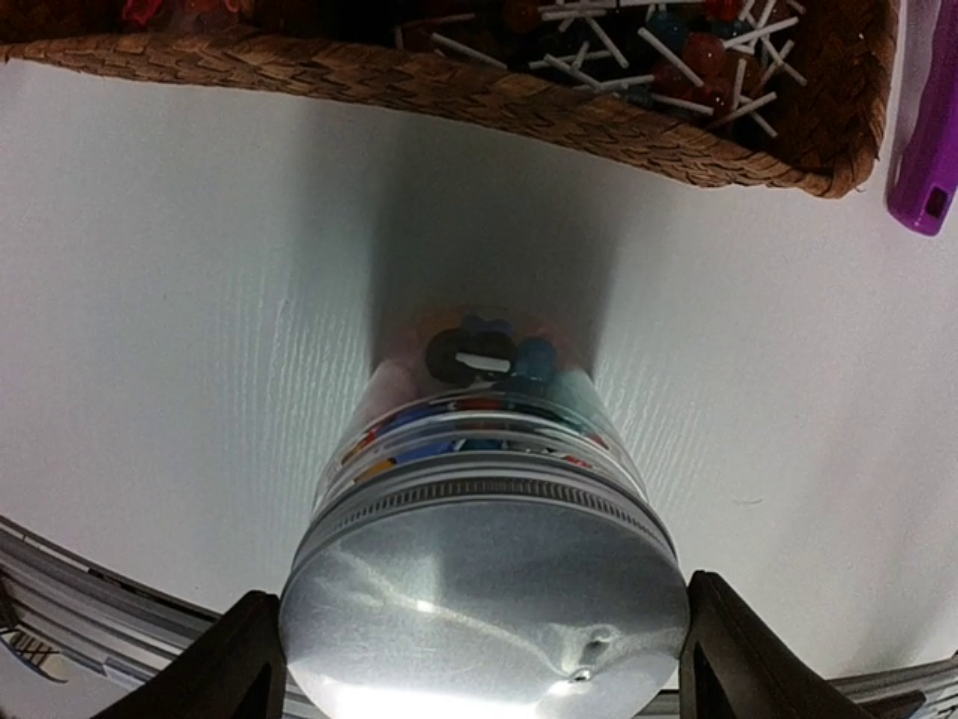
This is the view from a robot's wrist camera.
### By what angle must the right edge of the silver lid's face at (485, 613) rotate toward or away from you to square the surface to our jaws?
Turn it 3° away from me.

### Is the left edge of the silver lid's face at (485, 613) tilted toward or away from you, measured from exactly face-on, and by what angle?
1° away.

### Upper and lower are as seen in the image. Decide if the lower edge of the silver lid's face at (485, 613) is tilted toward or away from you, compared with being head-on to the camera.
Away.

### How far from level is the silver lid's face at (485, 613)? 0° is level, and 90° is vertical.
7°.

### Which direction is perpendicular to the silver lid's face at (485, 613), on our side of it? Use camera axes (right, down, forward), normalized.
(-0.02, 0.22, -0.98)

